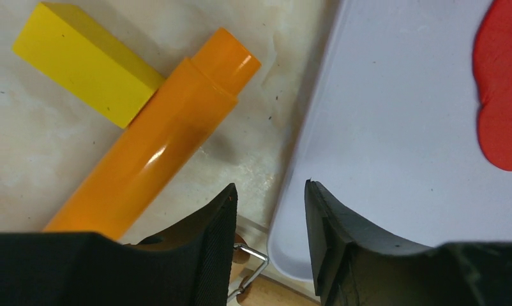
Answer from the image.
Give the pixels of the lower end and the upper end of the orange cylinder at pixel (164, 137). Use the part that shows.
(74, 247) and (241, 44)

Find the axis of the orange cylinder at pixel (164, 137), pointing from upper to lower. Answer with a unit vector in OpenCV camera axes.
[-0.66, 0.71, 0.24]

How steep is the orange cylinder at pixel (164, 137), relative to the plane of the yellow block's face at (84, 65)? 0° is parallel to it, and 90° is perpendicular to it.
2 degrees.

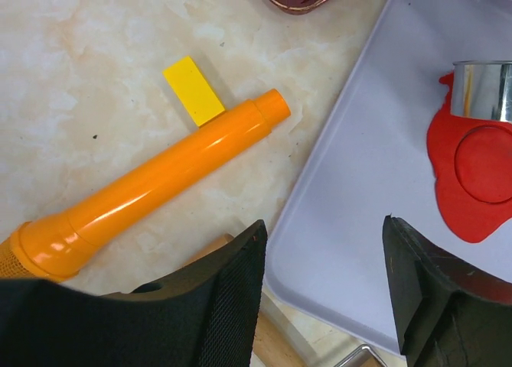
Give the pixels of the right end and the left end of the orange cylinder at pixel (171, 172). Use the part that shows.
(282, 98) and (25, 269)

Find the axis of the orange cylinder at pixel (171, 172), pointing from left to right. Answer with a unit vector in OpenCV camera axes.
[0.81, -0.58, -0.04]

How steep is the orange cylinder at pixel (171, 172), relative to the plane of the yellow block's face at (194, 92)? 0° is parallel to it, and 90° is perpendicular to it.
4 degrees.

